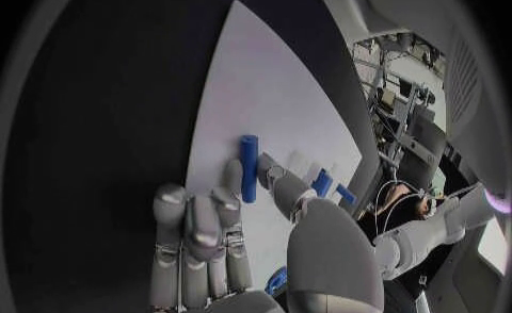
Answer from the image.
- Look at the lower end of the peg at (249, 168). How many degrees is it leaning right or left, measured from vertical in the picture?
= 0 degrees
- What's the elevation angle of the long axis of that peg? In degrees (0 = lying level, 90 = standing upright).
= 1 degree
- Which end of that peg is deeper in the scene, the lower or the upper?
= lower
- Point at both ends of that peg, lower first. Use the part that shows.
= (249, 202) and (249, 134)
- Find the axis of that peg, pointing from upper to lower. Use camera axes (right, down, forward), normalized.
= (-0.03, 0.91, 0.41)
